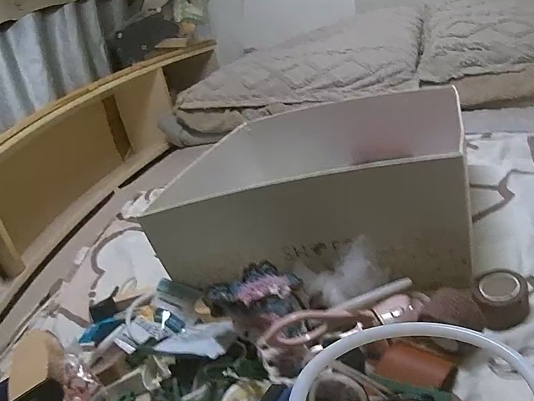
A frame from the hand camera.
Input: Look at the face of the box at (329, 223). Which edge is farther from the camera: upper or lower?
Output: the lower edge
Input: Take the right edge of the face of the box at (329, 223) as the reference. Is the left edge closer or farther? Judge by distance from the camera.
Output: farther
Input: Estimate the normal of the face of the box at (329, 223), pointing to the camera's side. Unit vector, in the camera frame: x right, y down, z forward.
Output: (-0.37, 0.48, -0.80)
